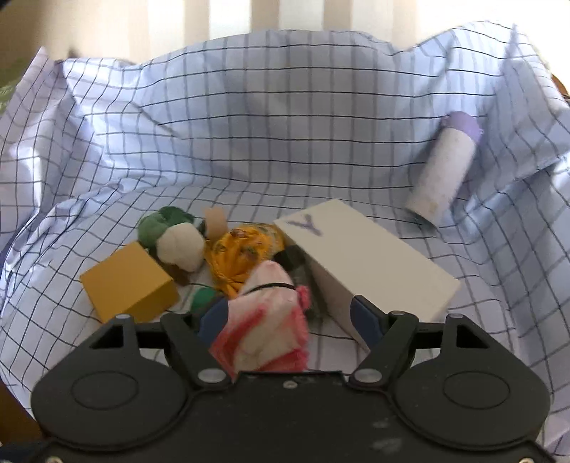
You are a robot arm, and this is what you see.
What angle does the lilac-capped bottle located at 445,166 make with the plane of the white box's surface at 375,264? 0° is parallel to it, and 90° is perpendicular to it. 48°.
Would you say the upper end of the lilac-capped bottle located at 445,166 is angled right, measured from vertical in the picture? Yes.
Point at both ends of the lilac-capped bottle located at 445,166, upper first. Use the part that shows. 466,113 and 420,218
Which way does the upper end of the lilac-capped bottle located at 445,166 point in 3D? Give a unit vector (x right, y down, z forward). x=0.49, y=-0.86, z=-0.10
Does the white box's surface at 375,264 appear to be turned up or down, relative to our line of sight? Up.
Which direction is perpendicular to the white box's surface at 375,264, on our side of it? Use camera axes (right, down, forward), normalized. x=-0.02, y=-0.80, z=-0.60
